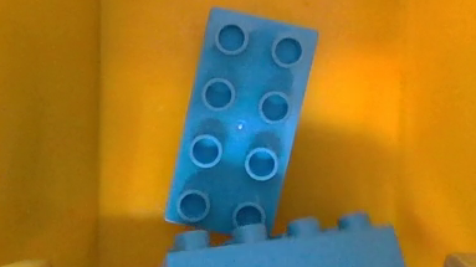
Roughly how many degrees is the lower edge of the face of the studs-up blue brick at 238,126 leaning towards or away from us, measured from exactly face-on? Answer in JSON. {"direction": "away", "degrees": 7}
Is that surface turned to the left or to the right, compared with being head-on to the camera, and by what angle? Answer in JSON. {"direction": "none", "degrees": 0}
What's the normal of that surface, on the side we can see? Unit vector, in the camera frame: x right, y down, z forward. x=0.00, y=0.14, z=-0.99
